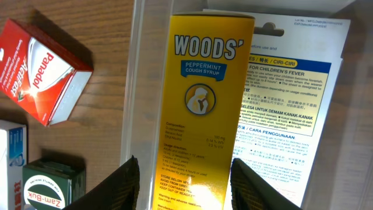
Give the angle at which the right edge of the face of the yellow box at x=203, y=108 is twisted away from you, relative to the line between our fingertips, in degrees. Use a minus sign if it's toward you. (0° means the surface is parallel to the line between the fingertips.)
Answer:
-10
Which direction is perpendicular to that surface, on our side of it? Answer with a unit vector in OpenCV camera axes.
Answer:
(-0.18, 0.11, -0.98)
